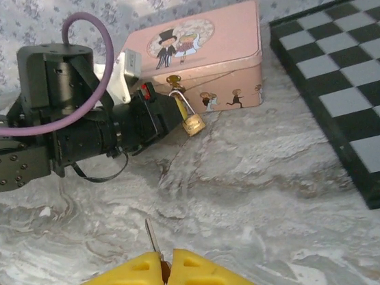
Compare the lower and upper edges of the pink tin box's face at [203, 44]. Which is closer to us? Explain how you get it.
Normal (right, down, forward): x=-0.26, y=-0.65, z=-0.71
Result: Lower

